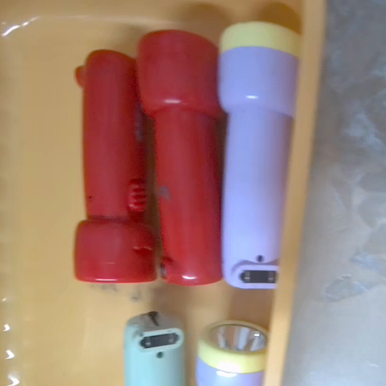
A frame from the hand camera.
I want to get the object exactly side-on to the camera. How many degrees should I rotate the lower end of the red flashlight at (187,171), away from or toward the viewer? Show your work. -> Ends: lower (193,285); upper (179,30)
Axis, upper to lower (right, down, forward): x=0.02, y=1.00, z=-0.03
Result: turn it away from the viewer by 6°
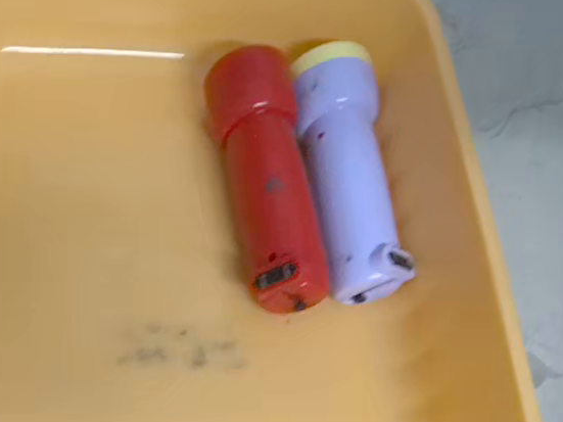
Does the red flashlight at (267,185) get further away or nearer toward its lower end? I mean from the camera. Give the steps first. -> Ends: lower (295,311); upper (237,49)
Axis, upper to lower (right, down, forward): x=0.23, y=0.87, z=-0.43
Result: nearer
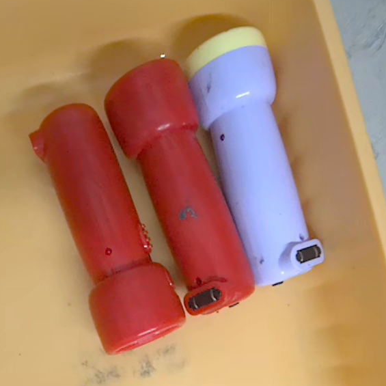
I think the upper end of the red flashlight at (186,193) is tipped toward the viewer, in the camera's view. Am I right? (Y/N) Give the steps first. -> Ends: upper (136,67); lower (231,305)
Axis, lower to upper (right, down, forward): x=-0.40, y=-0.90, z=0.16
Result: N
